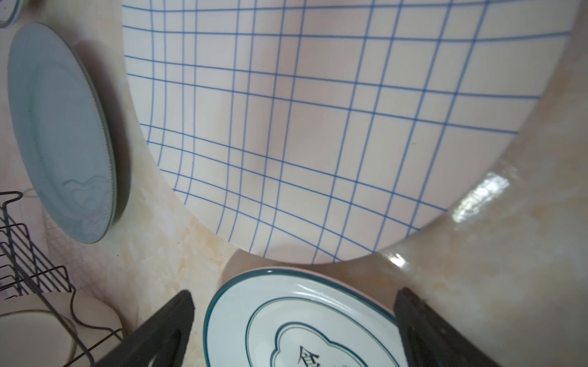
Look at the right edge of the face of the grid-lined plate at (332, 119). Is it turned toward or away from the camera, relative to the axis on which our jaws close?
Toward.
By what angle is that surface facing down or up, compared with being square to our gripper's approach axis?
13° up.
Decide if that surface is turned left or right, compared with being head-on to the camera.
Left.
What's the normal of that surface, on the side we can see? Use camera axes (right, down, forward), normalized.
[-0.41, 0.21, -0.89]
